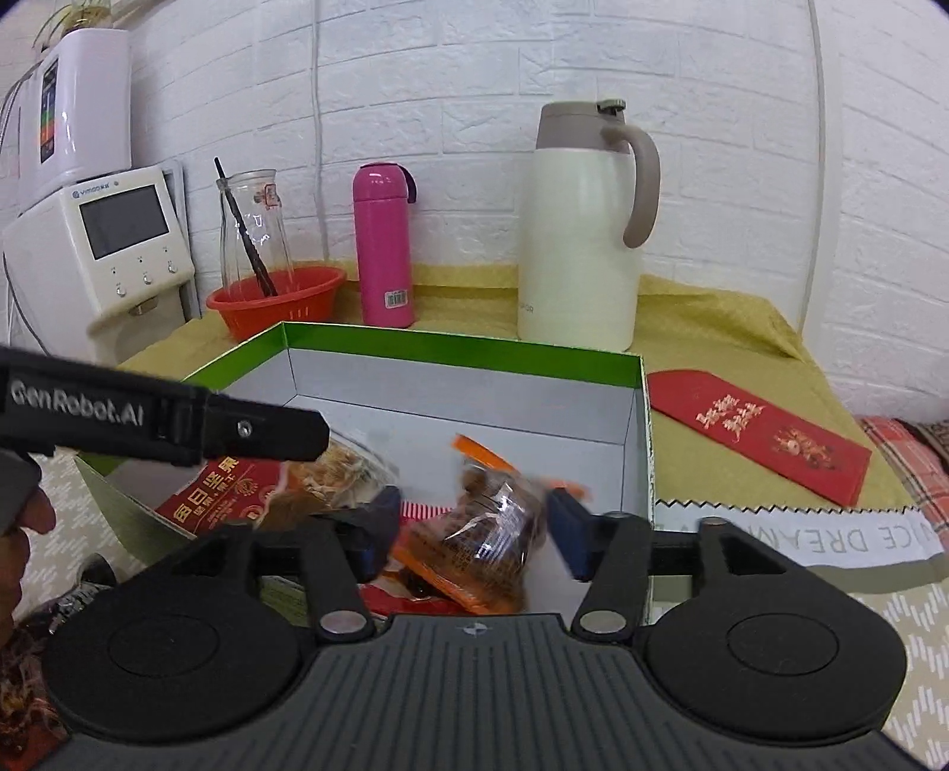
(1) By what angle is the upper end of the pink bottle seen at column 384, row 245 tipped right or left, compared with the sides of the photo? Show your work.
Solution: Ends: upper column 382, row 162; lower column 387, row 328
Result: 2 degrees left
